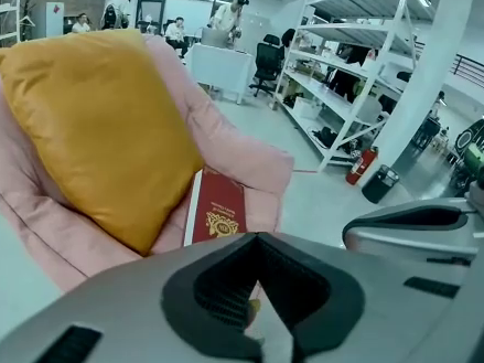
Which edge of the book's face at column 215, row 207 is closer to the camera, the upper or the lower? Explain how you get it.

Normal (right, down, forward): (0.70, -0.46, -0.55)
Result: The lower edge

